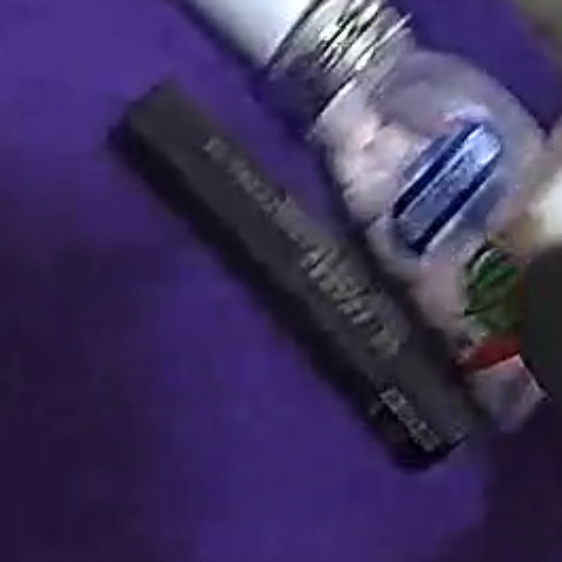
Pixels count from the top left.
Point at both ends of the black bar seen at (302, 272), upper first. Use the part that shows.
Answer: (133, 103) and (457, 451)
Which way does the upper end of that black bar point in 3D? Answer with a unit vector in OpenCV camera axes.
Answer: [-0.72, -0.69, -0.07]
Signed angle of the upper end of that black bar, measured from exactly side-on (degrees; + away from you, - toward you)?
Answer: -5
